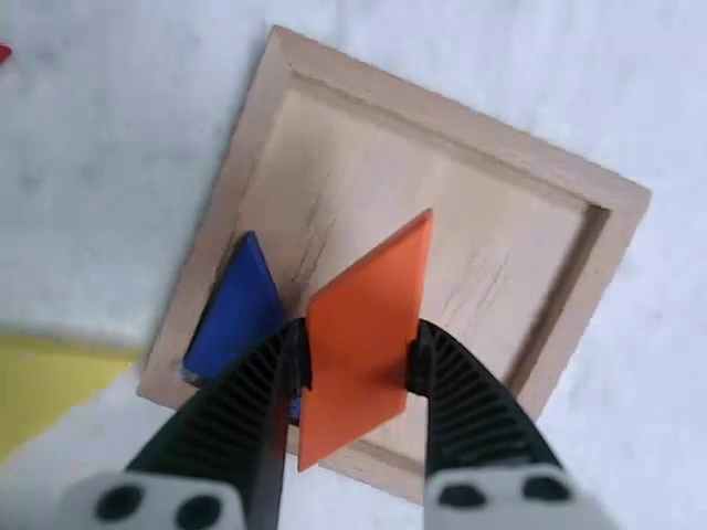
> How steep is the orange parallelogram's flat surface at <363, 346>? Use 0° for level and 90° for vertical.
16°
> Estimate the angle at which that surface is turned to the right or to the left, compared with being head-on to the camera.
0°
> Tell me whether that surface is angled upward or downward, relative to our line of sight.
down
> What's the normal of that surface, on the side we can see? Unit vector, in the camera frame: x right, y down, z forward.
x=-0.03, y=0.43, z=-0.90
